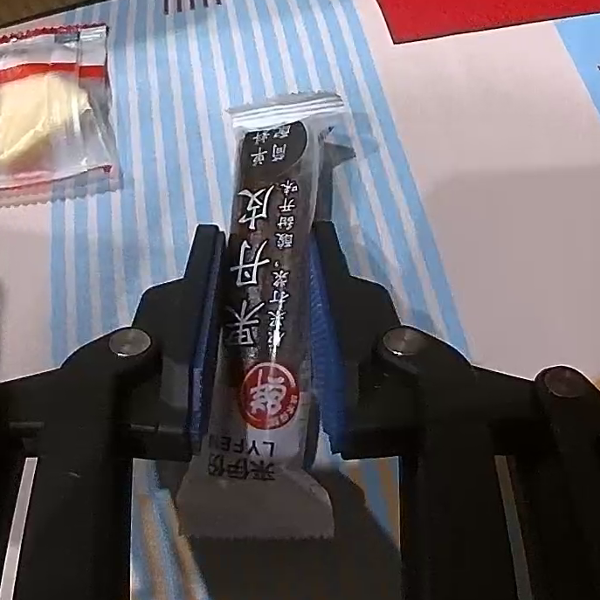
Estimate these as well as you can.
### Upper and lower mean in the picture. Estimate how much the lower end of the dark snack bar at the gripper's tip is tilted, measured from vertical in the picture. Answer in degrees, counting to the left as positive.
4

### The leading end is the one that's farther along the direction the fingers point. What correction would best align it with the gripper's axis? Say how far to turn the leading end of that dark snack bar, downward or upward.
turn it downward by 41°

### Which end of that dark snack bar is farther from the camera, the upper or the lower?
the upper end

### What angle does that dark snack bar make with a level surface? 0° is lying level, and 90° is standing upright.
3°

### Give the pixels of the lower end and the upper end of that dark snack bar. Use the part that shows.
column 251, row 544 and column 280, row 112

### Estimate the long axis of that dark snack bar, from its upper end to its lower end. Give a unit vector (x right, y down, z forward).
(-0.04, 0.98, -0.22)

